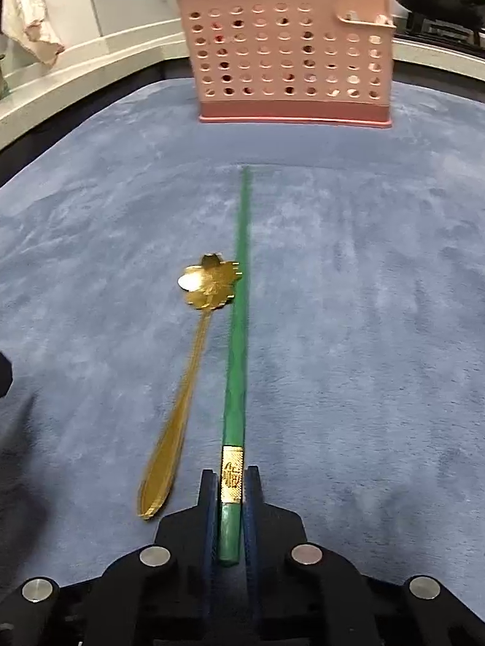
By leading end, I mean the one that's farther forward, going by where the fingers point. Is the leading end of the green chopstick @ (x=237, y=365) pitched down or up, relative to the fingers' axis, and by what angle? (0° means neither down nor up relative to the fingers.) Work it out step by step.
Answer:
Ends: upper (x=245, y=167); lower (x=227, y=565)
Axis, lower to upper (right, down, forward): [0.03, -0.75, 0.66]
Fingers: [-0.03, -0.09, 1.00]
Result: up by 44 deg
